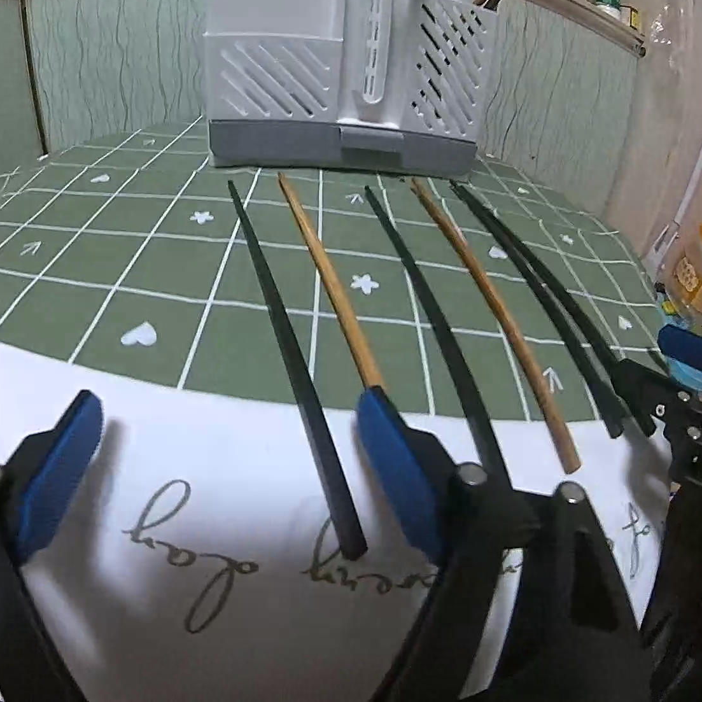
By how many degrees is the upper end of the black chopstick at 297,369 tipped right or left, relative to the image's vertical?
left by 19 degrees

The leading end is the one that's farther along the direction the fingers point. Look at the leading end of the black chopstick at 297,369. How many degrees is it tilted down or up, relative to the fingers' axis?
up by 25 degrees

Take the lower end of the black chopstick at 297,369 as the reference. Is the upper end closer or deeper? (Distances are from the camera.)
deeper

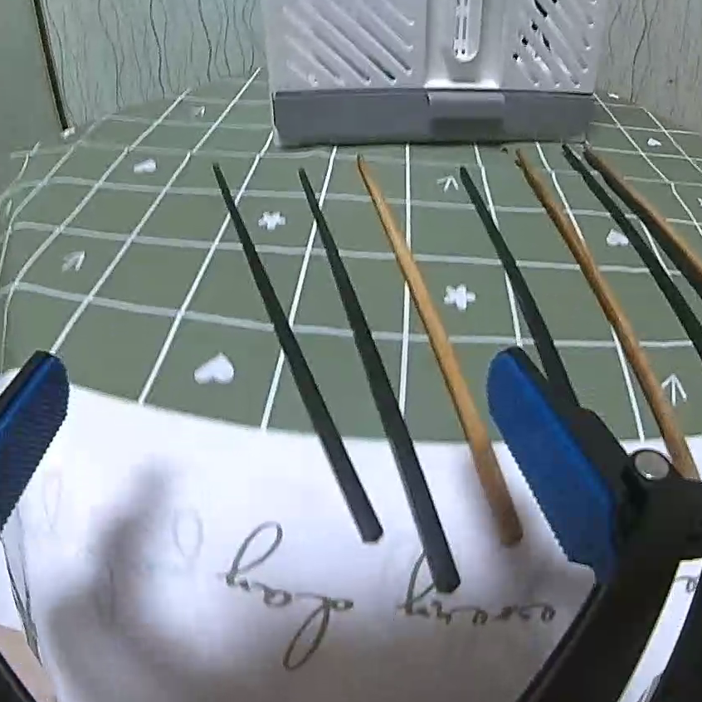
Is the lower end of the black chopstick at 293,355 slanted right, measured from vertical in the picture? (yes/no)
yes

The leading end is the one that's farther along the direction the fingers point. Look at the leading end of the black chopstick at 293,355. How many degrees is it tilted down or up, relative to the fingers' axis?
up by 18 degrees

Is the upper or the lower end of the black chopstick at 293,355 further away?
the upper end

